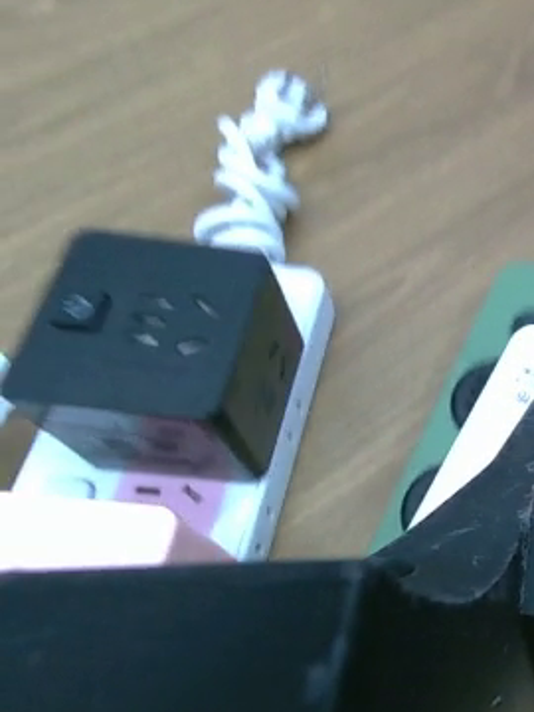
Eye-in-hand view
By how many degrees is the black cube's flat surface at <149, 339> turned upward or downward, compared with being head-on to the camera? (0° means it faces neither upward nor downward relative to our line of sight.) 27° up
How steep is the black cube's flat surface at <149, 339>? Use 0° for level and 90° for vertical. 3°
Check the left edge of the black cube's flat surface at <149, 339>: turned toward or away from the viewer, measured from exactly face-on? away
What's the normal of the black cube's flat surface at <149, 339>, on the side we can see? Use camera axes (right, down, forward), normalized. x=-0.21, y=-0.42, z=-0.88
